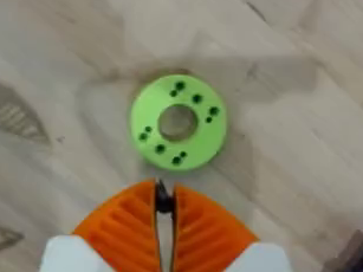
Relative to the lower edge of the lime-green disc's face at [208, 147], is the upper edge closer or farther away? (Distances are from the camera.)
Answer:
Closer.
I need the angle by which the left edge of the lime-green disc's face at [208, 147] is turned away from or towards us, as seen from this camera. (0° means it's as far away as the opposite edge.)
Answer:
Towards by 8°.
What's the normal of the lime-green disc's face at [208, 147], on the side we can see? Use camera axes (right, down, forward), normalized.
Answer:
x=0.07, y=0.16, z=-0.98
